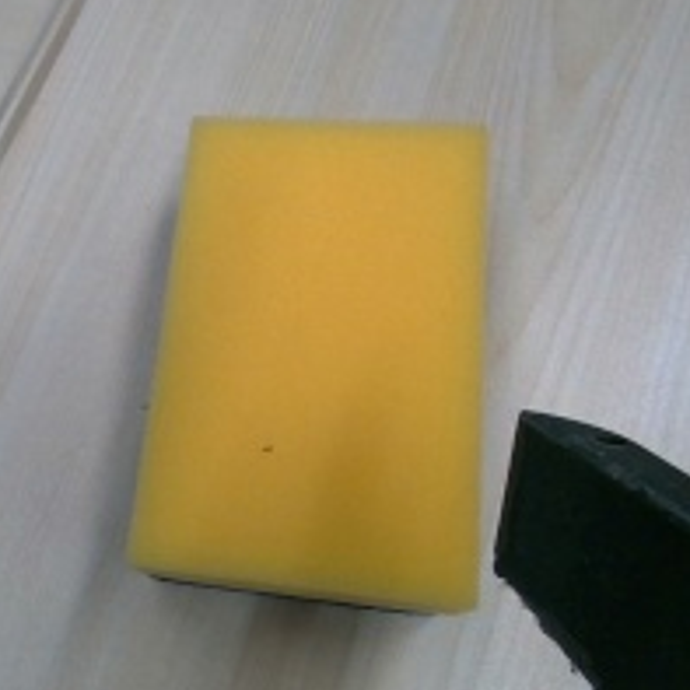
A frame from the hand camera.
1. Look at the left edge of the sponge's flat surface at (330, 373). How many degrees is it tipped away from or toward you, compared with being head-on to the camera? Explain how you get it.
Normal (right, down, forward): [0.11, -0.36, -0.93]
Result: toward me by 6°
